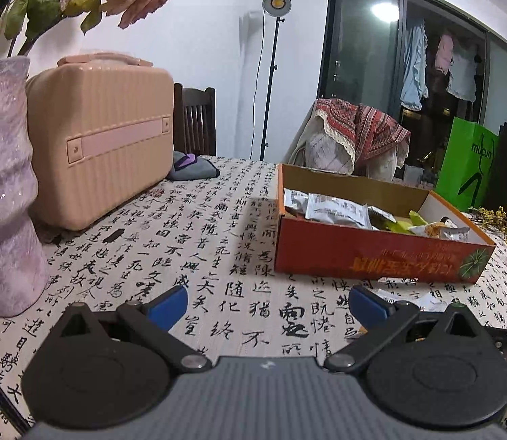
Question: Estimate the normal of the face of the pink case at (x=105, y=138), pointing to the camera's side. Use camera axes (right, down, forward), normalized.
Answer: (0.97, 0.18, -0.17)

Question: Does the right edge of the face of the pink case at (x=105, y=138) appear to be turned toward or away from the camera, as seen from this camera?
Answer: away

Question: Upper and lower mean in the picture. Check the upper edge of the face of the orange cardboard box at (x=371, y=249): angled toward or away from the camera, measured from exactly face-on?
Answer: toward

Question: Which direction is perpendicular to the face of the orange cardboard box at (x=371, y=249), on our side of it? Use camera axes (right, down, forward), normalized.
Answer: (-0.10, 0.50, -0.86)

